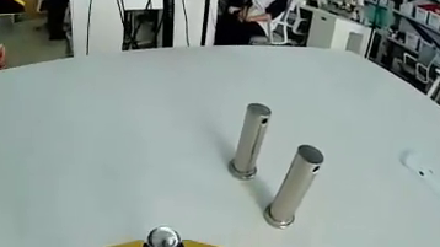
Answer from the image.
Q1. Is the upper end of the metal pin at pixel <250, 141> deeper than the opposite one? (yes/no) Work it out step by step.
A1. Ends: upper <260, 103>; lower <239, 179>
Axis, lower to upper (right, down, forward): (0.16, -0.85, -0.51)
Result: No.

